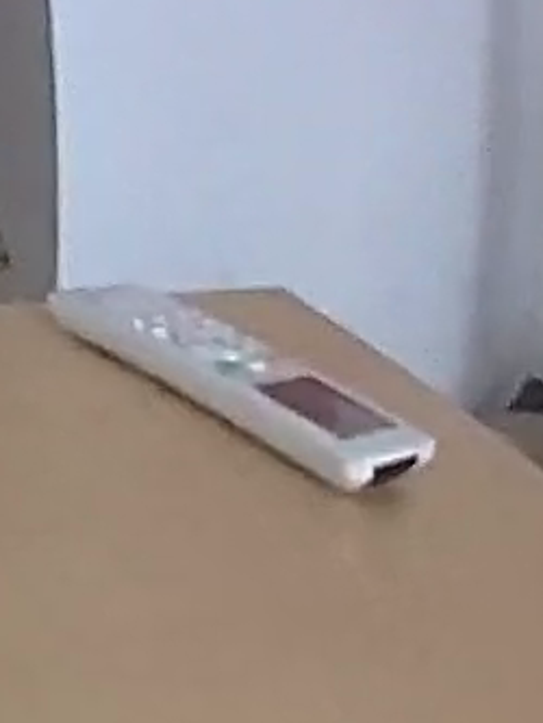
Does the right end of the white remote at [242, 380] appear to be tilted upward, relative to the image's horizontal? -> No
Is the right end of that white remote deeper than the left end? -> No
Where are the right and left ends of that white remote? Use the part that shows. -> [420, 485] and [57, 284]
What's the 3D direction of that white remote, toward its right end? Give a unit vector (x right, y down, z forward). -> (0.69, 0.32, -0.65)
